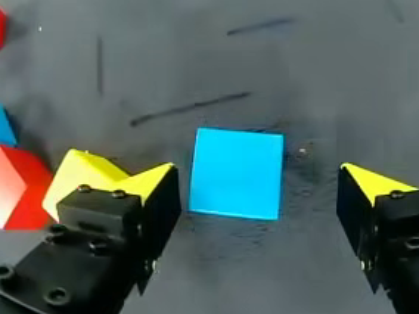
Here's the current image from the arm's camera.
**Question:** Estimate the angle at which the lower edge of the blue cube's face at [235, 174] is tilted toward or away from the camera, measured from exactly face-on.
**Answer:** Toward the camera by 2 degrees

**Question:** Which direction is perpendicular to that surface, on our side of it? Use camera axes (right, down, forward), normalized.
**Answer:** x=-0.19, y=-0.09, z=-0.98

